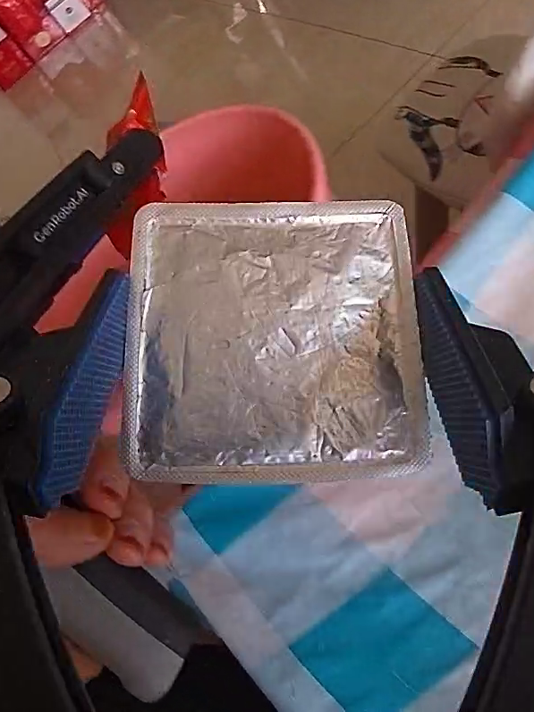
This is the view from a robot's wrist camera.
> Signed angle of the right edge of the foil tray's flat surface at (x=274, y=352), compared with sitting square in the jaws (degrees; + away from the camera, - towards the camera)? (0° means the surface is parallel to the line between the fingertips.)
1
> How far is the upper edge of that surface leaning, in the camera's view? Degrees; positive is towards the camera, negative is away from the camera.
-11
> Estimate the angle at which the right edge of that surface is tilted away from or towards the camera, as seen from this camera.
1° away.
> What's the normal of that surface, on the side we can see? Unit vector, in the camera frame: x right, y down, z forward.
x=0.00, y=-0.18, z=-0.98
